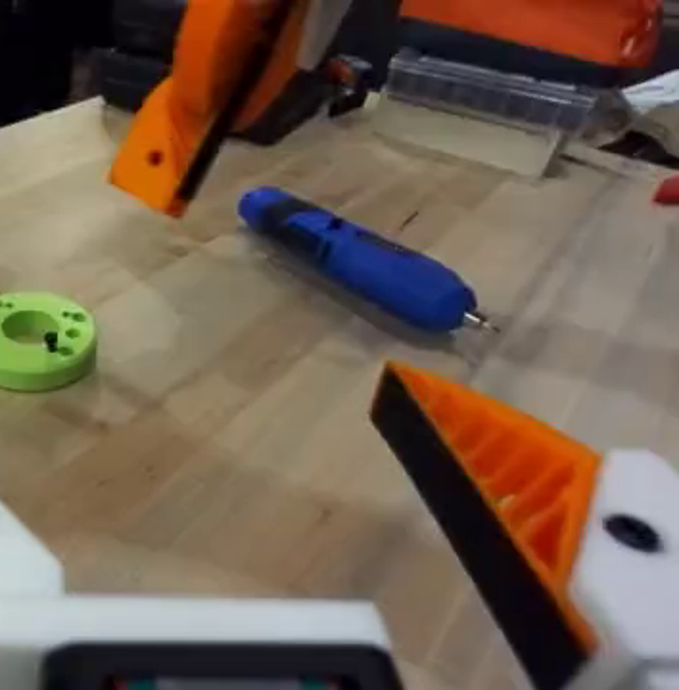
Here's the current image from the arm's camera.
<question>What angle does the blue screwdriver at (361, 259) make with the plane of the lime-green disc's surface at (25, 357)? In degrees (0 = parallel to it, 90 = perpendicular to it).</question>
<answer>3 degrees</answer>
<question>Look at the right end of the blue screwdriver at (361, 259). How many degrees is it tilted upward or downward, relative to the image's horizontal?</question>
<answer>downward by 28 degrees</answer>
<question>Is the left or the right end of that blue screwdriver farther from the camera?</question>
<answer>the left end</answer>
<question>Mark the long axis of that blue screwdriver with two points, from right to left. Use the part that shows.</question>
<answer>(492, 329) and (242, 197)</answer>
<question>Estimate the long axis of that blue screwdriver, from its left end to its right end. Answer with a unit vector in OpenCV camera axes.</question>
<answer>[0.73, 0.51, -0.45]</answer>
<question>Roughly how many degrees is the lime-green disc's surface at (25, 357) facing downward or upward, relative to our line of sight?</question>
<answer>upward by 50 degrees</answer>
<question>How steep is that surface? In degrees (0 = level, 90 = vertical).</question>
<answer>1 degree</answer>
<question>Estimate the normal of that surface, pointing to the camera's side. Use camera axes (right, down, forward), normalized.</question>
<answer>[0.26, -0.78, -0.57]</answer>
